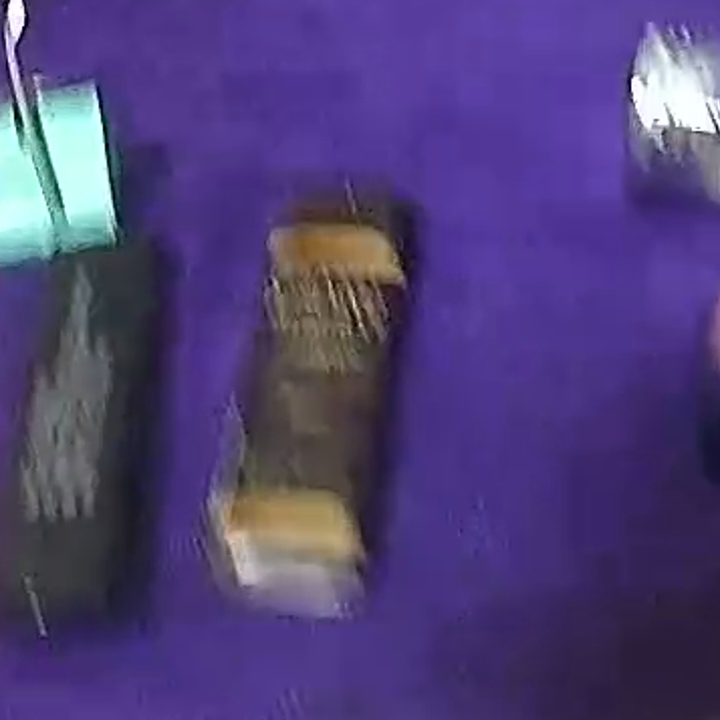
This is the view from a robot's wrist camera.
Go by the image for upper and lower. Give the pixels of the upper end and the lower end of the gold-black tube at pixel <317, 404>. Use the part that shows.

<355, 196> and <283, 612>

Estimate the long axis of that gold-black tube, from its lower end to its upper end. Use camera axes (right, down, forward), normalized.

(0.12, -0.77, 0.63)

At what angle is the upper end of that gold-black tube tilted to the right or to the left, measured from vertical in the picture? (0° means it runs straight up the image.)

10° right

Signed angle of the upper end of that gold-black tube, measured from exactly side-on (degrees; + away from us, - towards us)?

38

